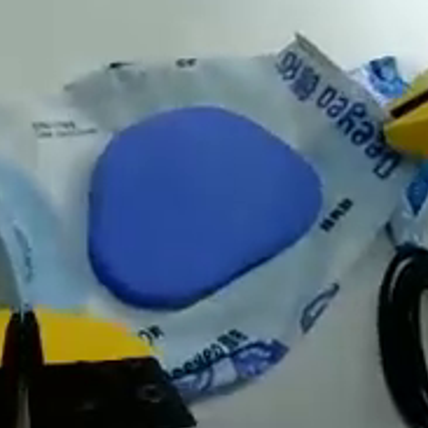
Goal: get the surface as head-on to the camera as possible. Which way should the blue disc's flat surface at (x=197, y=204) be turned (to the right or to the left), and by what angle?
turn it 33 deg left
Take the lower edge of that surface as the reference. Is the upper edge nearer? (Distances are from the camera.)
no
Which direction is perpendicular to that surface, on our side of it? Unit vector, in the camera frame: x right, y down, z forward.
(0.53, -0.38, -0.76)
